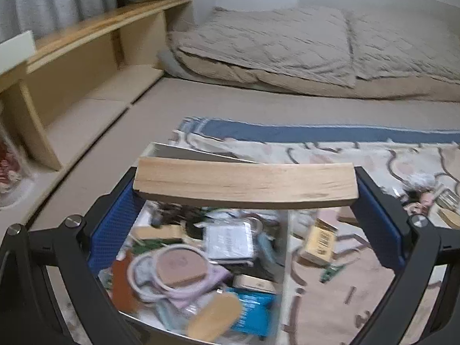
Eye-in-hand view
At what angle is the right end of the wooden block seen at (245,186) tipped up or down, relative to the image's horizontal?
down by 3°
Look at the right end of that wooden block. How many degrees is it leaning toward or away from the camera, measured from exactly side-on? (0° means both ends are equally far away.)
toward by 3°
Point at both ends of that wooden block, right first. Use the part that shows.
(357,185) and (134,175)
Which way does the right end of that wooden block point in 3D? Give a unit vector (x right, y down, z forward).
(0.99, 0.05, -0.10)
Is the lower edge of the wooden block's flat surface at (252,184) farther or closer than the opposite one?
closer
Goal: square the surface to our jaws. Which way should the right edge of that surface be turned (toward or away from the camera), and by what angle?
turn it away from the camera by 2°
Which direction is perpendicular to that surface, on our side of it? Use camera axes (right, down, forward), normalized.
(-0.07, -0.43, -0.90)
